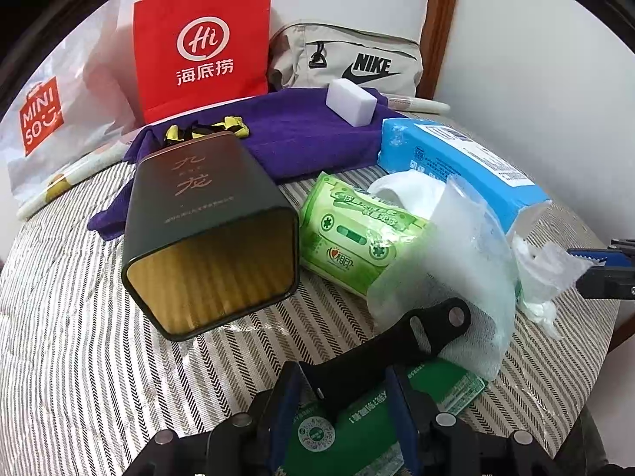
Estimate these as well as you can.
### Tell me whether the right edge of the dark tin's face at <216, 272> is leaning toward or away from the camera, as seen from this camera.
away from the camera

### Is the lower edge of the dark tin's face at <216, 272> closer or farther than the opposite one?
farther

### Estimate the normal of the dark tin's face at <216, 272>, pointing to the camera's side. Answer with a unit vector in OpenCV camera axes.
[0.46, 0.61, -0.64]

